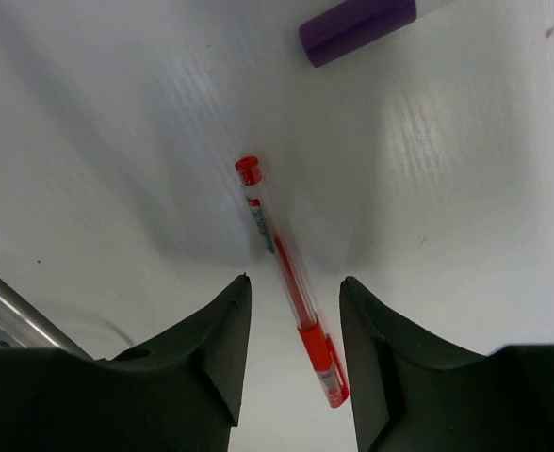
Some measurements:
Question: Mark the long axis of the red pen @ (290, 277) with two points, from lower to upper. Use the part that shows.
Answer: (343, 404) and (241, 158)

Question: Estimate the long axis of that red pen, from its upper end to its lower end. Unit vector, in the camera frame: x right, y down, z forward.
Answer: [0.33, 0.82, 0.47]

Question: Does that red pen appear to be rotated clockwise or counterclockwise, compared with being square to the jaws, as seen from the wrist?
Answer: Counterclockwise

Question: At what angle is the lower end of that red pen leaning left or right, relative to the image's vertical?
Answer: 22 degrees right

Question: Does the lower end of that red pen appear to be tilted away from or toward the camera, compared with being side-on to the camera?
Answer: Away

